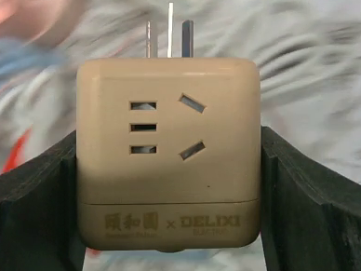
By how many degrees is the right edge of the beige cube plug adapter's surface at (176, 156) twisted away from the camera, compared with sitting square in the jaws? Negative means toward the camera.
3
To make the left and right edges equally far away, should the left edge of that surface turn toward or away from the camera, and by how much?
Turn it away from the camera by 1 deg.
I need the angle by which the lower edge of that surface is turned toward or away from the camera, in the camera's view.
Away by 8 deg.
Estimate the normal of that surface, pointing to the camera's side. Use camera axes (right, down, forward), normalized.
(0.03, 0.08, -1.00)
